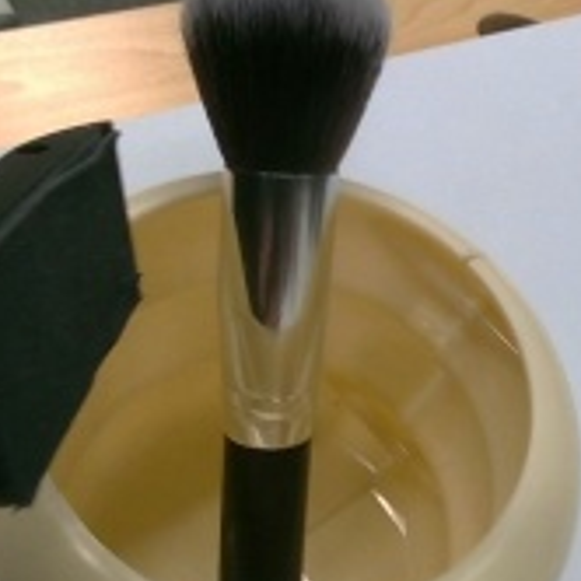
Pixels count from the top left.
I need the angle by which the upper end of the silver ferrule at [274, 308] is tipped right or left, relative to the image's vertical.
right by 2°
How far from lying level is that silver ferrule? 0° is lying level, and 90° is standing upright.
56°
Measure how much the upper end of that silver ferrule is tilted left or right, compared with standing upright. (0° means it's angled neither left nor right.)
left by 8°
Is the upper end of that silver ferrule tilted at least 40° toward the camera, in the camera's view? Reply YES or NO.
NO
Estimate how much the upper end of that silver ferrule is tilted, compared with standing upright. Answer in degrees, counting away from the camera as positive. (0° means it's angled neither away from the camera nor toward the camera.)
34
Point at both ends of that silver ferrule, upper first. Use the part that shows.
[279, 174] and [269, 446]
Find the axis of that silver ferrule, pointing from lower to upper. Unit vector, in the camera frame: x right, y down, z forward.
[0.04, -0.95, -0.31]
